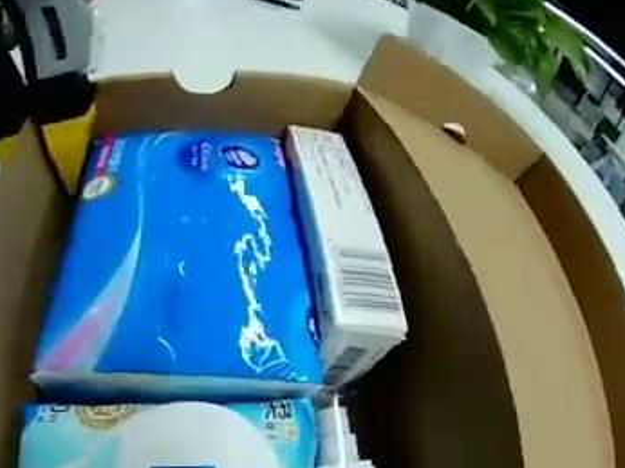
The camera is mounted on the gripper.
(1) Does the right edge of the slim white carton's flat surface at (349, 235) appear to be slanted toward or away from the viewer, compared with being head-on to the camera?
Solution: Away from the viewer.
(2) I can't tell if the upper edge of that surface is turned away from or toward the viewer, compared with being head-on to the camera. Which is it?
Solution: Away from the viewer.
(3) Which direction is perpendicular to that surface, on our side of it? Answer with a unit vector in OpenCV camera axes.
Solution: x=0.19, y=-0.69, z=-0.70
